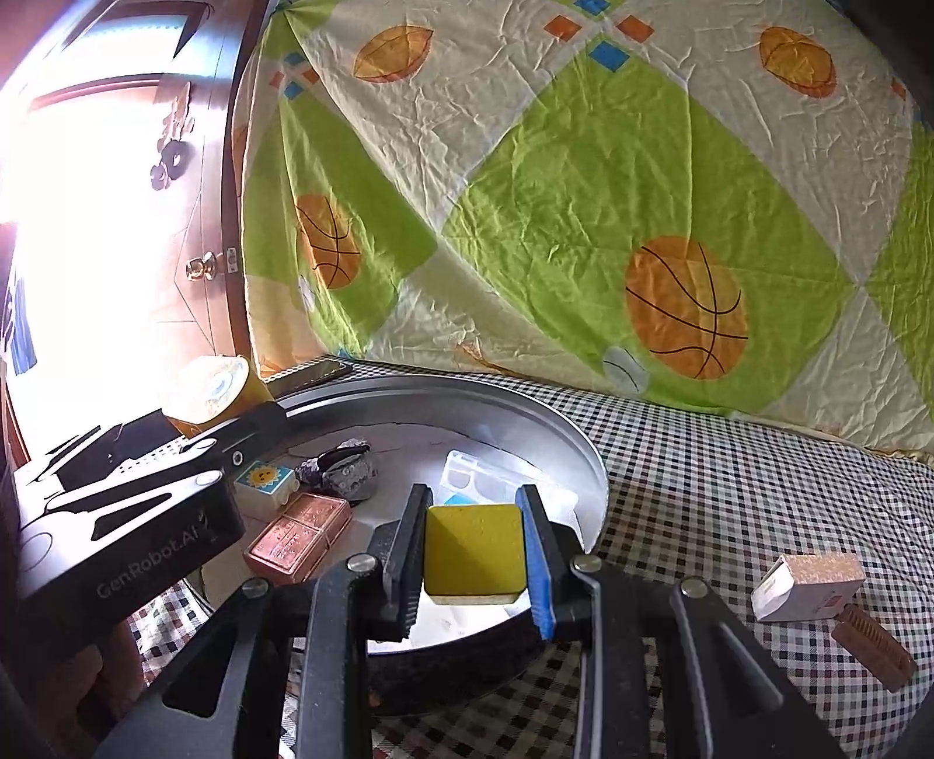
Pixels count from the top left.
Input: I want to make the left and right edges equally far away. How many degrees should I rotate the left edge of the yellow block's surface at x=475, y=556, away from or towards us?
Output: Turn it towards us by 1 degree
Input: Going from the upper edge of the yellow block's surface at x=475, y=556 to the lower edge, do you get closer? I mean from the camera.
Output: Yes
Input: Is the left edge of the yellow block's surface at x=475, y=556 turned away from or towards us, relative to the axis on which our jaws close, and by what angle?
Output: Away from us by 2 degrees
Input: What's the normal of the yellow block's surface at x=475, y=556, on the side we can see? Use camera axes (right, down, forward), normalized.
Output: (-0.04, -0.67, -0.74)
